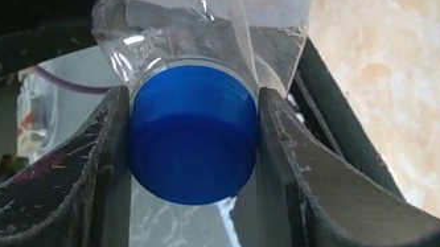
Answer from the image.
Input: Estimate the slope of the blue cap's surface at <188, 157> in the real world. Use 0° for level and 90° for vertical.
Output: 62 degrees
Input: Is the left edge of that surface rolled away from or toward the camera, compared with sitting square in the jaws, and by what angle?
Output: 1 degree away
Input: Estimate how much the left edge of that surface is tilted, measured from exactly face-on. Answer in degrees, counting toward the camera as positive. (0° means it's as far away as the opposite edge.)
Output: -4
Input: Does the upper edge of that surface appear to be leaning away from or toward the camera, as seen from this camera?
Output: toward
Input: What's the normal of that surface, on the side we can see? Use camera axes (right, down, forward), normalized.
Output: (-0.01, 0.50, -0.87)
